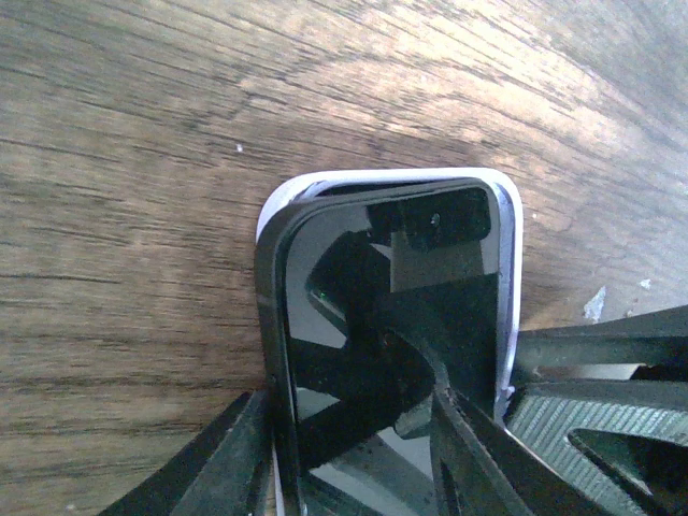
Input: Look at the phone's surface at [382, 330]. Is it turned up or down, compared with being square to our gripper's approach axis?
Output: Up.
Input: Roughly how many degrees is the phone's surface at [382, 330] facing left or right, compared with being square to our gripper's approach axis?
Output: 33° right.
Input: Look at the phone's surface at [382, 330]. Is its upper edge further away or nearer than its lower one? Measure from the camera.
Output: Nearer.
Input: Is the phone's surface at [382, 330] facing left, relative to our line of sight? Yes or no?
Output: No.
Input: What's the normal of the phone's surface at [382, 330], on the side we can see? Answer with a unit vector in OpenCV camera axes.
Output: x=0.51, y=0.14, z=-0.85
